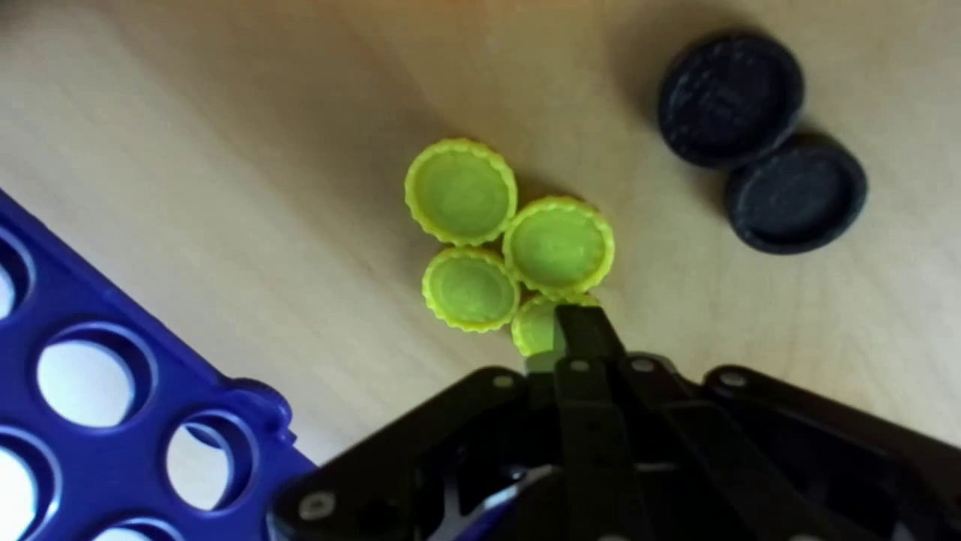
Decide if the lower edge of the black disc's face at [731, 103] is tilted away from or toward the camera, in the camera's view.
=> away from the camera
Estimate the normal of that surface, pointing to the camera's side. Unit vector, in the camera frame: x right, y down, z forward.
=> [-0.19, 0.54, -0.82]
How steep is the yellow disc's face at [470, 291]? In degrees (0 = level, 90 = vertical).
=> 3°
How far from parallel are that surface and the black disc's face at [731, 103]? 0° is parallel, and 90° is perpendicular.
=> 1°
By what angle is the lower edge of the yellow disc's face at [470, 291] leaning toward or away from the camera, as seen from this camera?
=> away from the camera by 35°
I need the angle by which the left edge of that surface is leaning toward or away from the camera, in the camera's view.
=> away from the camera by 14°
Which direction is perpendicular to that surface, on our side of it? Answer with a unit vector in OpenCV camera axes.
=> [-0.19, 0.53, -0.83]
